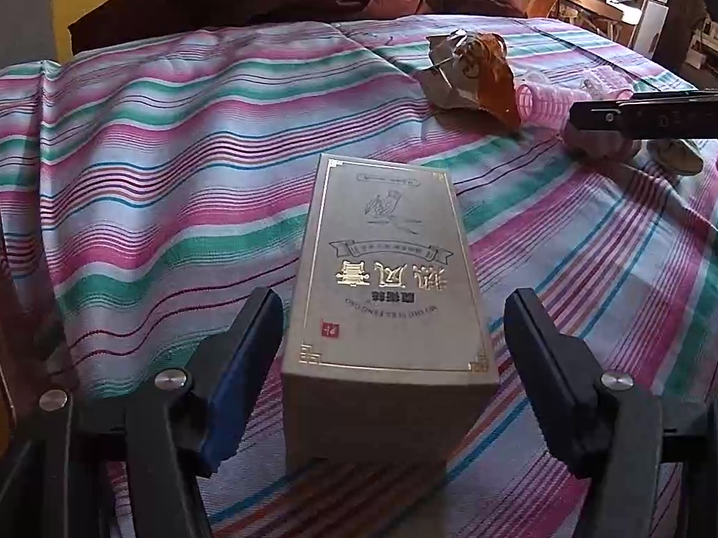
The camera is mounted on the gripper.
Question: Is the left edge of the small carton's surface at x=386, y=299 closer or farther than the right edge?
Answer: Closer

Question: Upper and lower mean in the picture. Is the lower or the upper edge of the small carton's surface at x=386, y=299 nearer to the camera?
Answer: The lower edge

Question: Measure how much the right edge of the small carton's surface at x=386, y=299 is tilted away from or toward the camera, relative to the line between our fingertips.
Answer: 8 degrees away from the camera

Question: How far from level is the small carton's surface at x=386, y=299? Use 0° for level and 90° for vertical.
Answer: 1 degree

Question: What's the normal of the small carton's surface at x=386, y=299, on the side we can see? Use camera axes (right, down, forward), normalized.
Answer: (0.10, -0.67, -0.74)

